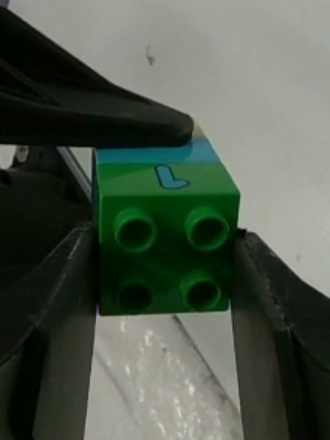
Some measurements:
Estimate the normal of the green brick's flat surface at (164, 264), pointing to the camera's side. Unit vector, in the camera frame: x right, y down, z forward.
[0.10, 0.41, -0.91]
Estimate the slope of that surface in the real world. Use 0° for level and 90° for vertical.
59°.
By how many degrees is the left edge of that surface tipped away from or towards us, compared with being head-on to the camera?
Towards by 6°.
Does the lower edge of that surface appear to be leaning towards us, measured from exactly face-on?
No.
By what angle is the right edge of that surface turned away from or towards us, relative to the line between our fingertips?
Away by 6°.
